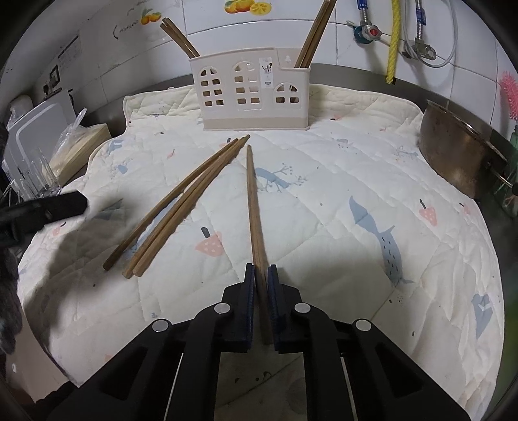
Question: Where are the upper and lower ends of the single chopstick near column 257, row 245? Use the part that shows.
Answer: column 247, row 145 and column 268, row 344

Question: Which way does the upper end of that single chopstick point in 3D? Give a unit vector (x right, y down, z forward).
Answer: x=-0.08, y=-0.68, z=0.73

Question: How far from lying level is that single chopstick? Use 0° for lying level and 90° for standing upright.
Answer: 1°.

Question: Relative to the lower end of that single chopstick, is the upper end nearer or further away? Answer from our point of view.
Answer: Further away.

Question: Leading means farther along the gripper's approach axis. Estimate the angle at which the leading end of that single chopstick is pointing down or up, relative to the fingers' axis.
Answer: Up by 31°.

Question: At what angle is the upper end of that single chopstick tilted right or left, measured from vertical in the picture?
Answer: Left by 6°.

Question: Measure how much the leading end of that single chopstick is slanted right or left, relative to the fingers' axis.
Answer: Left by 6°.

